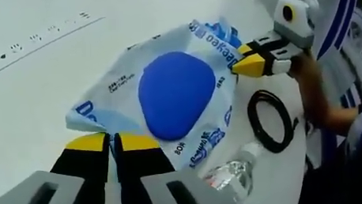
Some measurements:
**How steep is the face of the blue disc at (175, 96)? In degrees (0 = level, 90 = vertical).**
12°.

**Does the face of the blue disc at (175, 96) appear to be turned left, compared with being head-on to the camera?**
Nope.

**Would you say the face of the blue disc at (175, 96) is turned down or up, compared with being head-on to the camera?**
Up.

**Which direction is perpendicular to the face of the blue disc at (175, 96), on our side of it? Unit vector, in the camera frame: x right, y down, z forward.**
x=0.46, y=-0.36, z=-0.81

